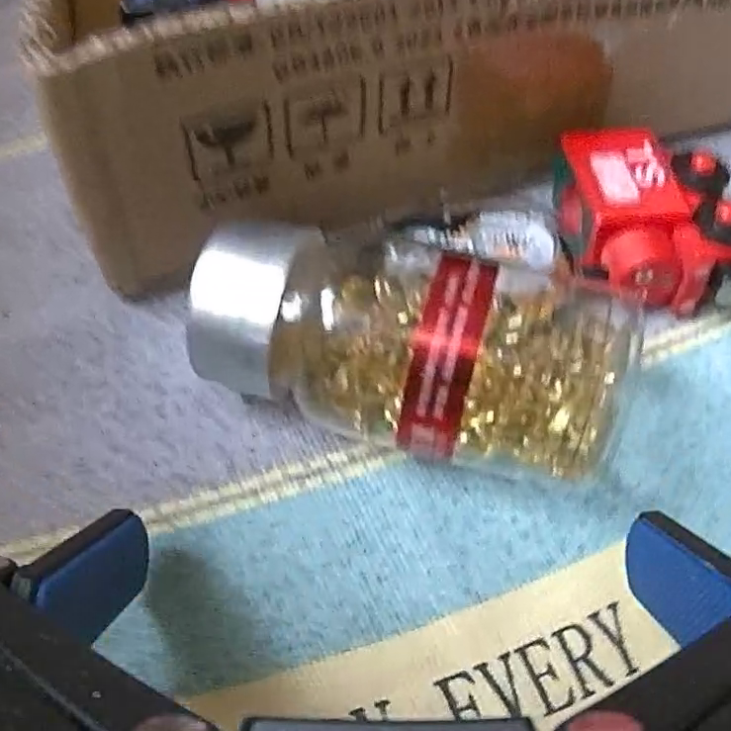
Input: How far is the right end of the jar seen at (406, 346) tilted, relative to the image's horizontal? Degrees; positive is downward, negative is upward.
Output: 14
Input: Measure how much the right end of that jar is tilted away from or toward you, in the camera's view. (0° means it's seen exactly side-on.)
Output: toward by 4 deg
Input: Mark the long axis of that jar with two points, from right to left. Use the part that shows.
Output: (624, 402) and (188, 291)
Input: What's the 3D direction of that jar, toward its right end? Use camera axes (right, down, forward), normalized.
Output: x=0.96, y=0.25, z=-0.10
